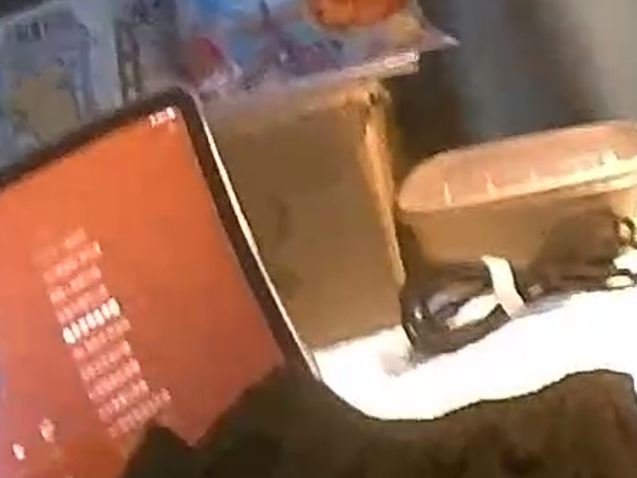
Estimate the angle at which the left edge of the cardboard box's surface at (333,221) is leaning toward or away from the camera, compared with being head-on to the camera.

4 degrees away

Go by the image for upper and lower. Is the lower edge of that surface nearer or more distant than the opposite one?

more distant

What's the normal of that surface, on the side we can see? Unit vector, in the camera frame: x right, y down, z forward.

[-0.07, 0.35, -0.94]

